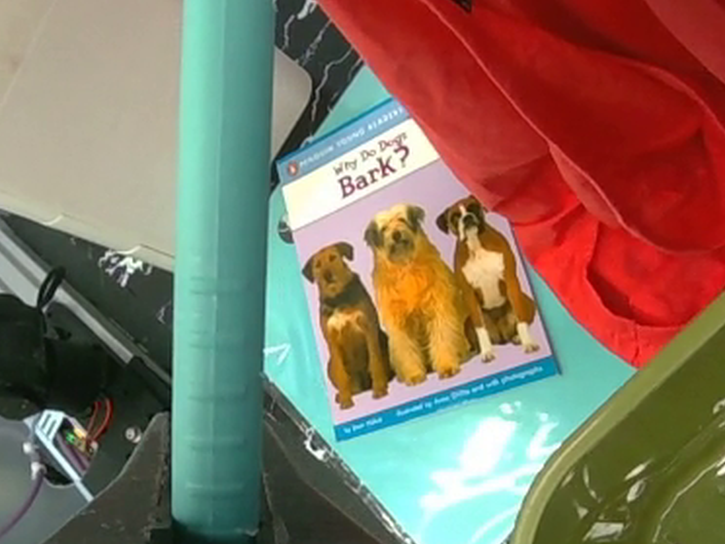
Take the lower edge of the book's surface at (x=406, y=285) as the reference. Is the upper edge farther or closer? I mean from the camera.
Farther.

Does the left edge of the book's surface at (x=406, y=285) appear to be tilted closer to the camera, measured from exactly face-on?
No.

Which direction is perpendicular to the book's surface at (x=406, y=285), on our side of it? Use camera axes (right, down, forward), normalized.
x=-0.48, y=-0.26, z=-0.84

